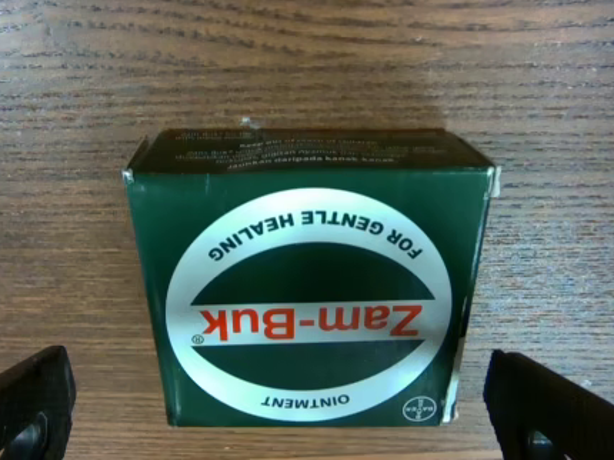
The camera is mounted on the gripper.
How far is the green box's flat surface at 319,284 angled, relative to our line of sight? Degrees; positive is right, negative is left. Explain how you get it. Normal (right, down, forward): x=0.07, y=0.42, z=-0.90
Result: 6
